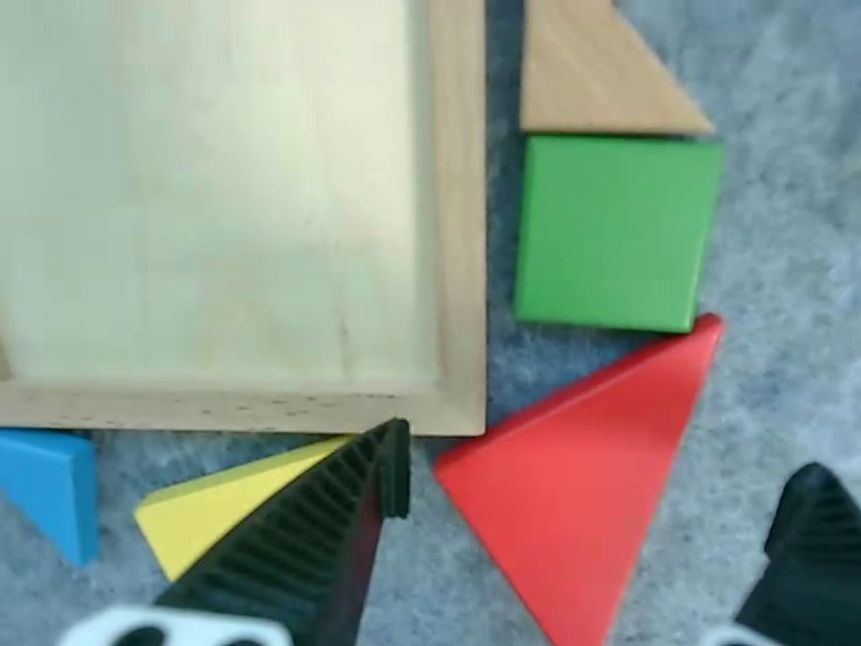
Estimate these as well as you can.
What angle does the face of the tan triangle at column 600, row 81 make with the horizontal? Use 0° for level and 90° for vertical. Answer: 1 degree
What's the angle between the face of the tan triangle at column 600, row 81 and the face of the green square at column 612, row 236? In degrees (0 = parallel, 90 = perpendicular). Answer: 2 degrees
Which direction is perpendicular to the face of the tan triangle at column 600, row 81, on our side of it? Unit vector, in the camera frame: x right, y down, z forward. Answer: x=-0.10, y=0.30, z=-0.95
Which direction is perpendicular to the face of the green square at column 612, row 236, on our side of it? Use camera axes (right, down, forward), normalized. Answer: x=-0.12, y=0.27, z=-0.96
